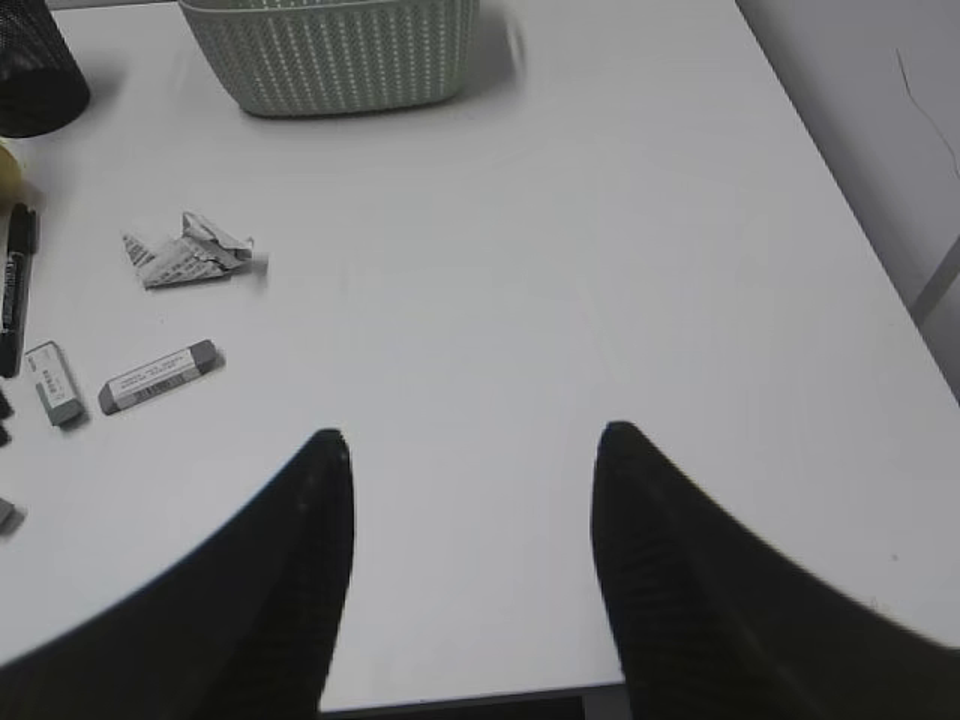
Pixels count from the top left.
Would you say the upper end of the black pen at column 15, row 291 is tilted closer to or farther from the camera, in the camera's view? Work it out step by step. Ends: upper column 24, row 205; lower column 5, row 377
Axis, lower to upper (right, down, forward): (-0.27, -0.80, 0.54)
Result: Farther from the camera
